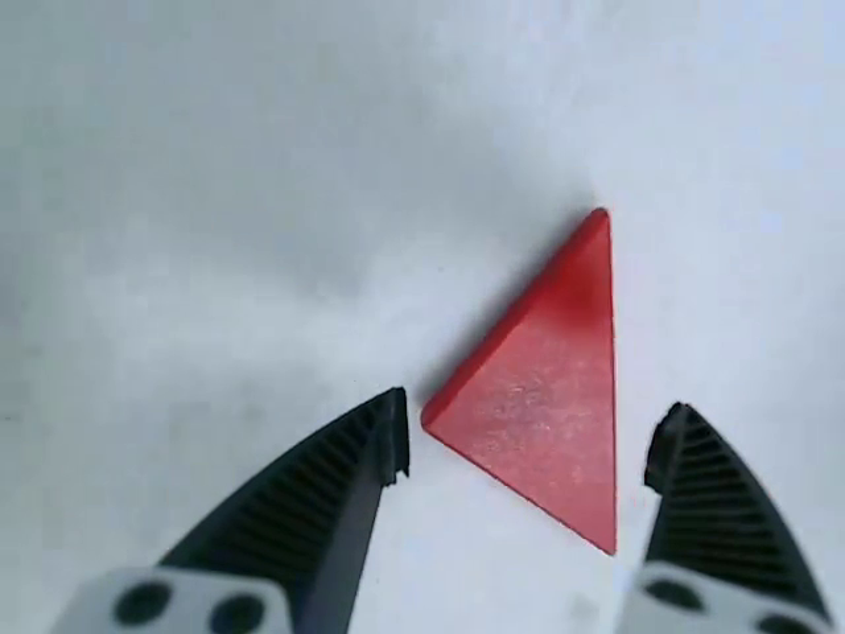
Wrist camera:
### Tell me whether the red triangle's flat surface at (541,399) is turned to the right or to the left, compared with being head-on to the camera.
Right.

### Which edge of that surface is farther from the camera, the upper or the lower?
Lower.

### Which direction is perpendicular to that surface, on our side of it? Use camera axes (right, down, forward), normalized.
[0.16, 0.37, -0.92]

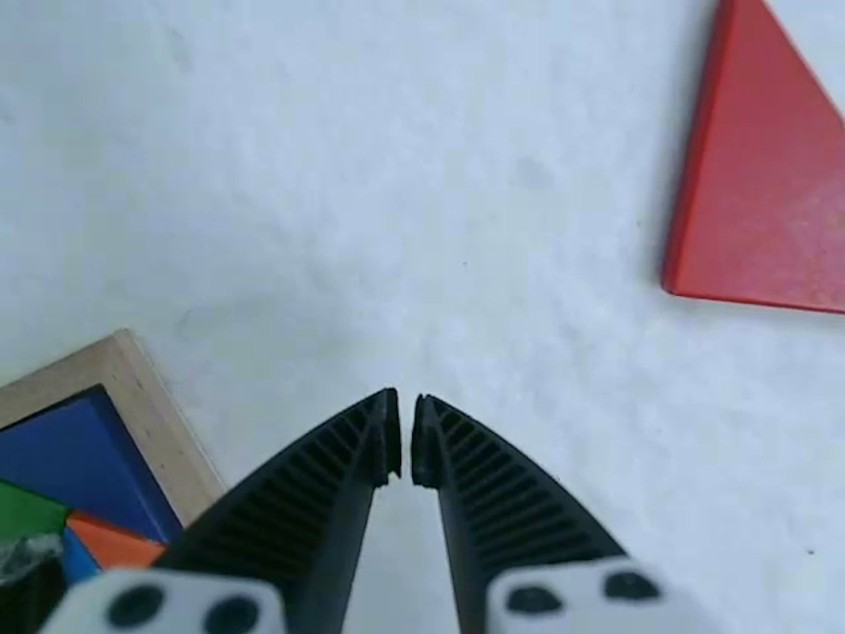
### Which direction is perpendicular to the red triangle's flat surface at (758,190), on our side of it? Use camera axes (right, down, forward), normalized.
[-0.13, 0.26, -0.96]

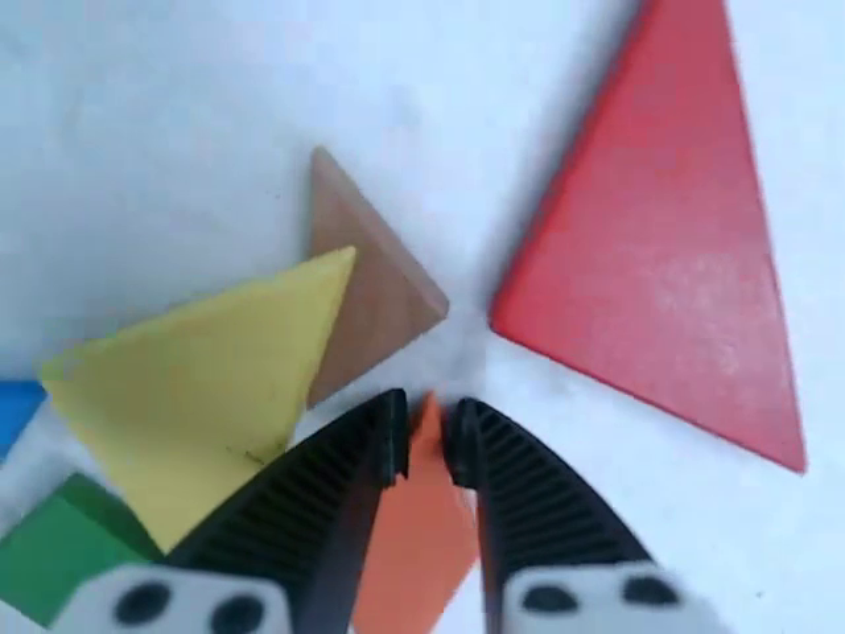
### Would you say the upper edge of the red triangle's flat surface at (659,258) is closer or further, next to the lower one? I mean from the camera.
Closer.

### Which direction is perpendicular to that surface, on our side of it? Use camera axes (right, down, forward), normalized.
[-0.05, 0.37, -0.93]

